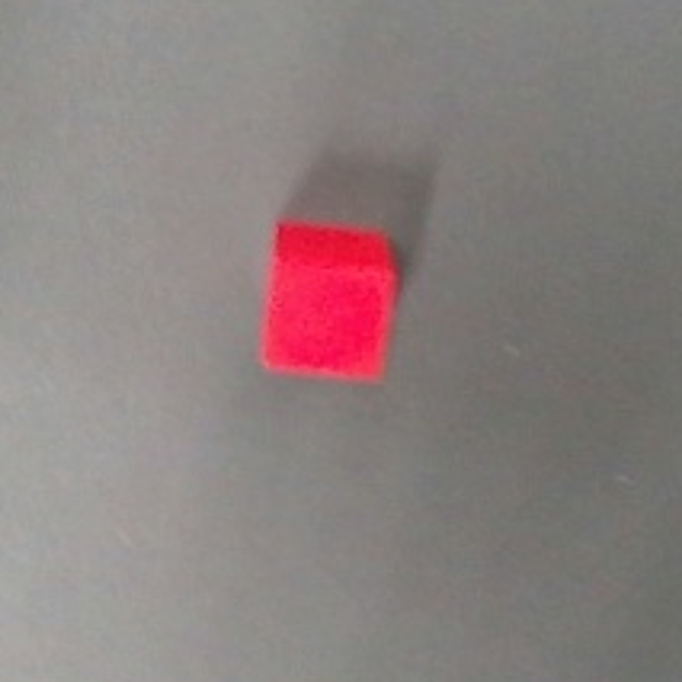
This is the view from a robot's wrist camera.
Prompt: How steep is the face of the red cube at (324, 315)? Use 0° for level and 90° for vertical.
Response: 3 deg

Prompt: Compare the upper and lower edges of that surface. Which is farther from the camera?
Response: the lower edge

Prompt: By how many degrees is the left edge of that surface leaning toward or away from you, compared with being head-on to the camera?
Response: 0 deg

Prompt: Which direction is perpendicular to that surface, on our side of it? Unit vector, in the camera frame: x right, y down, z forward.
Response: [0.02, 0.45, -0.90]

